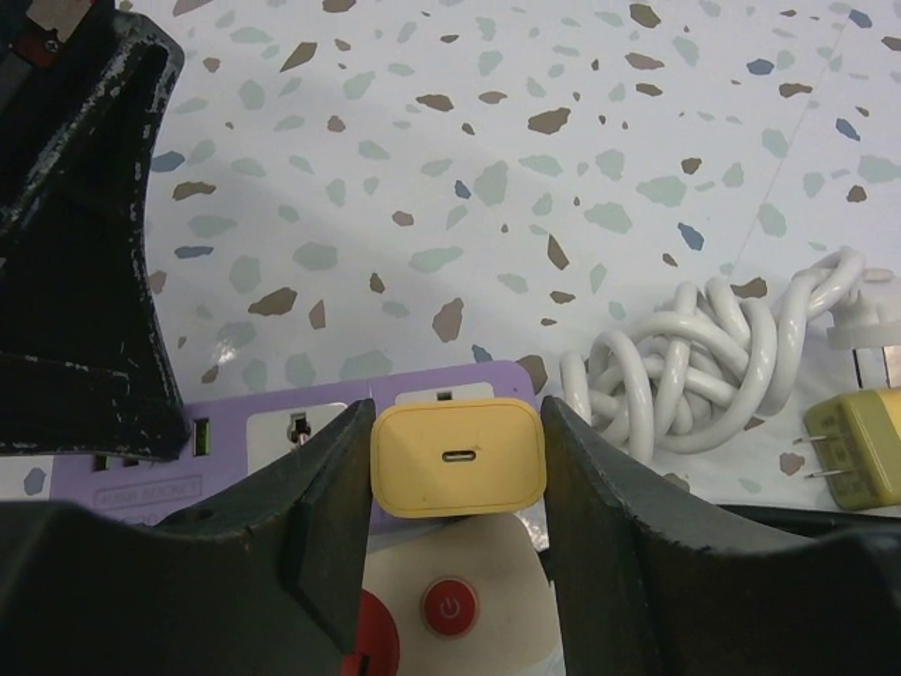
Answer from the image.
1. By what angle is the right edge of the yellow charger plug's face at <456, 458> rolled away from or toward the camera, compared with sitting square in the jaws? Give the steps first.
Normal (right, down, forward): [-0.01, -0.32, -0.95]
Line between the fingertips: [1.00, 0.00, -0.02]
Result: Away by 1°
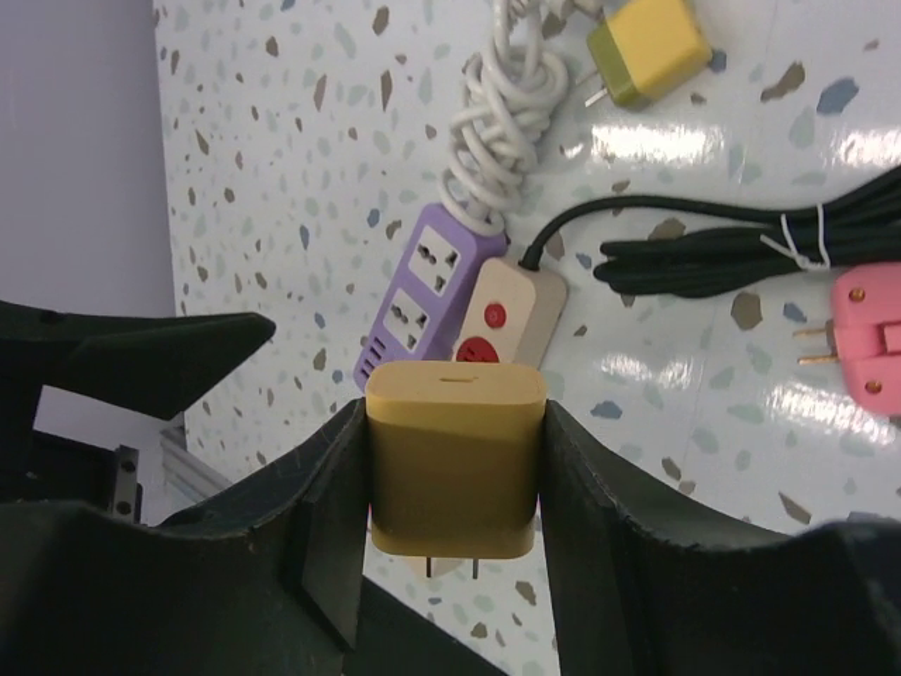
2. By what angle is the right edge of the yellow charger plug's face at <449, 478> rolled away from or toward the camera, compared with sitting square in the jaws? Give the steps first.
Normal (right, down, forward): [-0.06, 0.24, -0.97]
Line between the fingertips: [1.00, 0.00, -0.02]
Result: Toward by 2°
